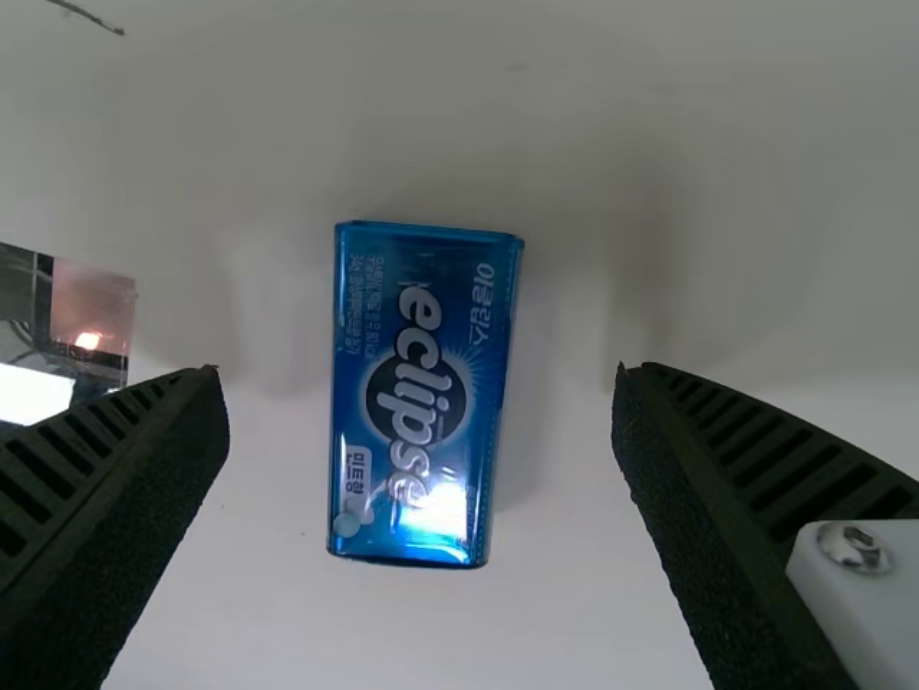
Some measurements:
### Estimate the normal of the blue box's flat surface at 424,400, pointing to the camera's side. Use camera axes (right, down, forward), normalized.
x=-0.03, y=0.23, z=-0.97

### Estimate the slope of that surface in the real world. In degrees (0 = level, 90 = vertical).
2°

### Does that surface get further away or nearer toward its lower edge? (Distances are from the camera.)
Further away

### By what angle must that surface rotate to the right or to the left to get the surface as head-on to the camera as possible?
Turn it right by 5°

